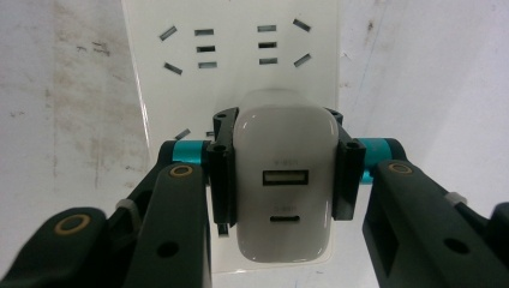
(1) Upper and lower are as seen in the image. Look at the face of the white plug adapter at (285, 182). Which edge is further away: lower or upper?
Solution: The lower edge
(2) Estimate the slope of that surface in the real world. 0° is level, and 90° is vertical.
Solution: 3 degrees
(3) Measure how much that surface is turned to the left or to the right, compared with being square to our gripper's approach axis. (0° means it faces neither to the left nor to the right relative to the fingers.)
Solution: 0 degrees
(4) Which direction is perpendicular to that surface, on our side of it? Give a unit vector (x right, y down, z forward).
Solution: (0.01, 0.26, -0.96)
